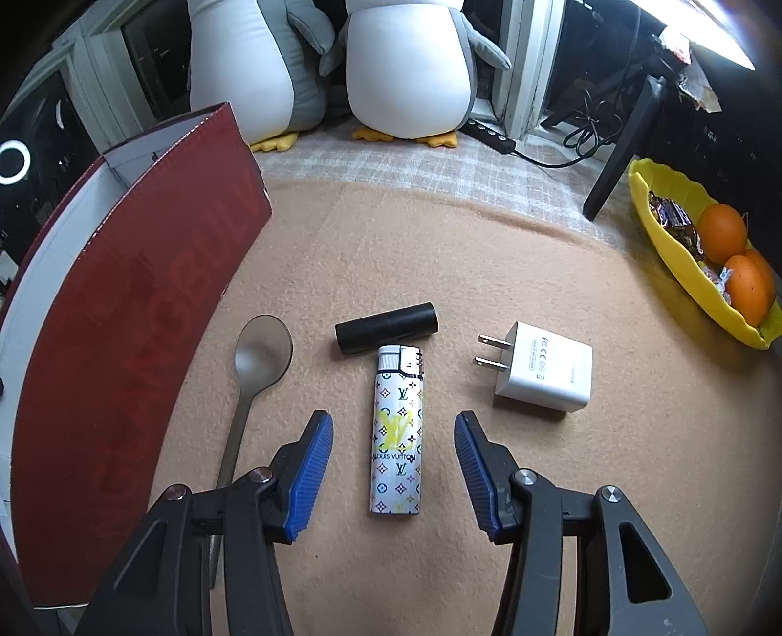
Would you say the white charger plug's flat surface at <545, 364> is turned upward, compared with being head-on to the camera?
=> Yes
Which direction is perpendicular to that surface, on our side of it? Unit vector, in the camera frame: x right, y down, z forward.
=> [-0.02, -0.46, -0.89]
